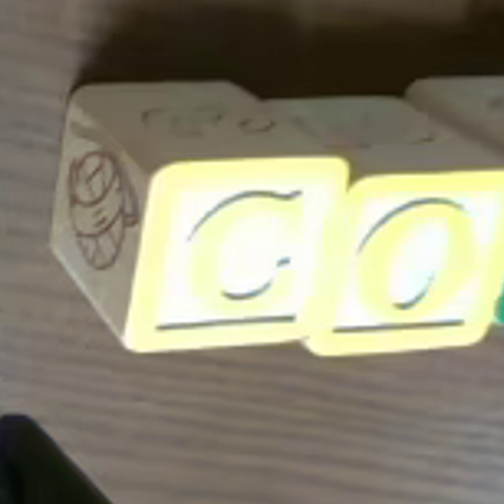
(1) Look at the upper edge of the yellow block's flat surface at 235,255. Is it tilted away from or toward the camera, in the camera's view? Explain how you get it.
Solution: Normal (right, down, forward): x=0.47, y=0.49, z=-0.73
Result: toward
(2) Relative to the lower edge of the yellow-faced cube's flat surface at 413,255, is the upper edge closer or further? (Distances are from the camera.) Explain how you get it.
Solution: Normal (right, down, forward): x=0.48, y=0.47, z=-0.74
Result: closer
